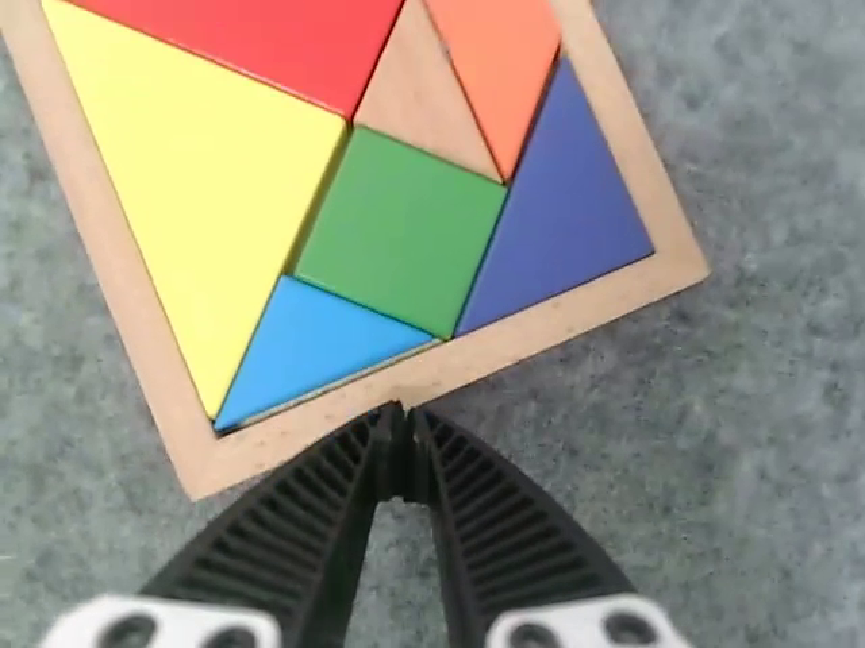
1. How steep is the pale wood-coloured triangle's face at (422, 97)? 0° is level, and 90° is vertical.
1°
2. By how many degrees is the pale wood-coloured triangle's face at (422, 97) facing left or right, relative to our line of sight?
right by 5°
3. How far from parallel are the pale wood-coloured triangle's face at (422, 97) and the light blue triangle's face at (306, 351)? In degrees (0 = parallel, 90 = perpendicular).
2°
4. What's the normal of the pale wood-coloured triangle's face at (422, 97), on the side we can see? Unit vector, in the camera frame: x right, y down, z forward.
[0.09, -0.06, -0.99]
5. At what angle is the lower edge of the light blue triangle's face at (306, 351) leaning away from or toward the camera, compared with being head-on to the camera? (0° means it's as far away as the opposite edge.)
toward by 2°
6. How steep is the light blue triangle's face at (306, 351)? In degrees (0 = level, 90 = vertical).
1°
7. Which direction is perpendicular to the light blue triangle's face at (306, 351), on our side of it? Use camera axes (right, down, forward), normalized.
[0.08, -0.08, -0.99]
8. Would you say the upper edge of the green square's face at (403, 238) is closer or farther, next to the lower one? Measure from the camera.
farther
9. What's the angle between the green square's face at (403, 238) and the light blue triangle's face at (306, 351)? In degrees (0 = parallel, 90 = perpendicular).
1°
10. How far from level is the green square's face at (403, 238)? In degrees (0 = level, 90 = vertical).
1°
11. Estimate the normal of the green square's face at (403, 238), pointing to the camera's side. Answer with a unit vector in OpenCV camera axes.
[0.07, -0.08, -0.99]
